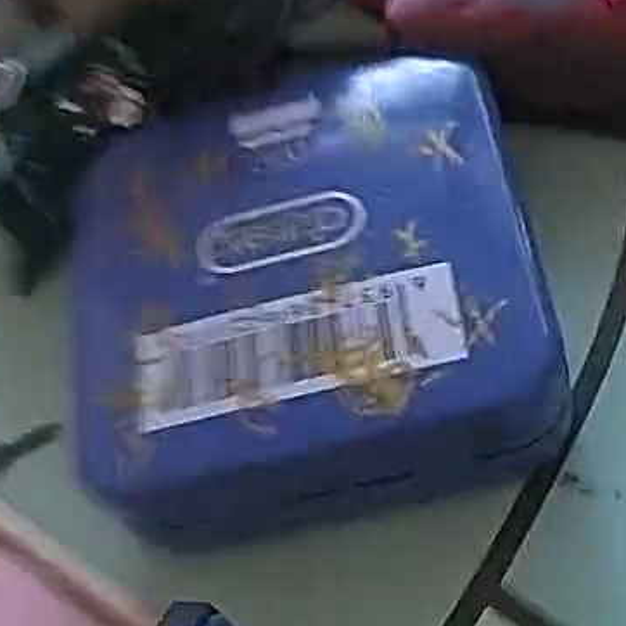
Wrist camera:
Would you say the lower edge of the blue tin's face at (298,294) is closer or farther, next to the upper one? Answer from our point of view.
closer

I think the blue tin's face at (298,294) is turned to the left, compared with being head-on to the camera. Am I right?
yep

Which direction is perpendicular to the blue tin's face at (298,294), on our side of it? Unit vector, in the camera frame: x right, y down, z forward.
(-0.29, -0.52, -0.80)

